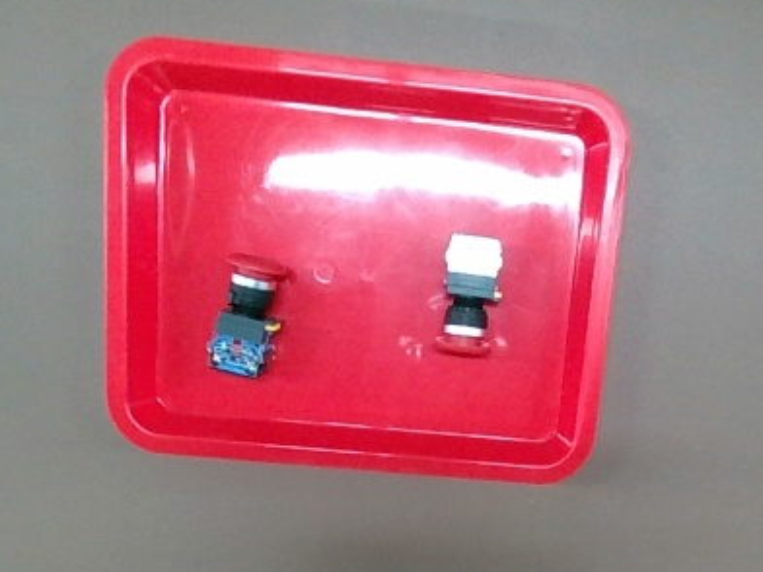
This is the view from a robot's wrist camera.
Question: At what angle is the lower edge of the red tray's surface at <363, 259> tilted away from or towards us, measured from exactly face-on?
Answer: towards us by 2 degrees

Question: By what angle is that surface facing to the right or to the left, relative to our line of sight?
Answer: to the left by 6 degrees

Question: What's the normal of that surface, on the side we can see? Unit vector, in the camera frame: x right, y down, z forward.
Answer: x=-0.09, y=0.00, z=-1.00

